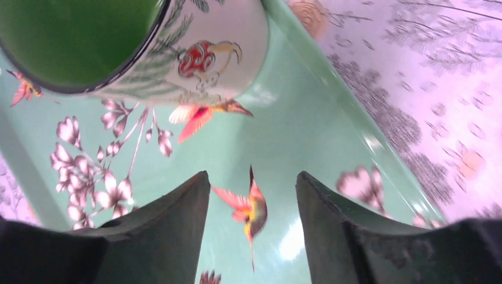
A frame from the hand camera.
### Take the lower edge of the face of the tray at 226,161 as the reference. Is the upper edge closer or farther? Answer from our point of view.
closer

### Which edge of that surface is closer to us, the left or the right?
right

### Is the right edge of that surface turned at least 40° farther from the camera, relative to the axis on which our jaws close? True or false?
false

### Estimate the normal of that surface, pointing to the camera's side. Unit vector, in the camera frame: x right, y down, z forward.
[-0.32, 0.09, -0.95]

